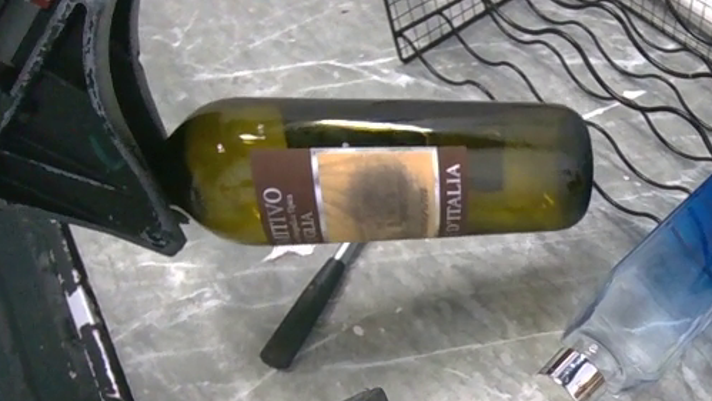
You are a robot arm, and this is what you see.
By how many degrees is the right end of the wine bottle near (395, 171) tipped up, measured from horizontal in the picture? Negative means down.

0

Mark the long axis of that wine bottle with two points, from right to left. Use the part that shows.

(593, 170) and (160, 173)

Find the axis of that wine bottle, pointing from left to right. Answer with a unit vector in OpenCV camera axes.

(1.00, -0.05, -0.05)

